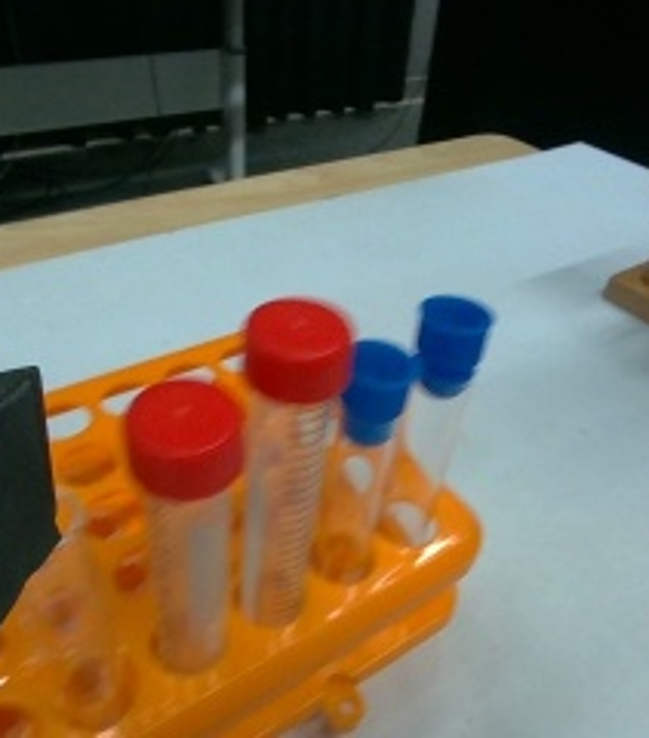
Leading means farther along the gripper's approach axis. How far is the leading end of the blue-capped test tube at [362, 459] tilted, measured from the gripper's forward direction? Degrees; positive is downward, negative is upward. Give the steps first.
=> Ends: lower [335, 581]; upper [387, 343]
Axis, upper to lower (right, down, forward): (-0.11, 0.78, 0.62)
Fingers: (-0.02, -0.30, 0.95)
Result: 69
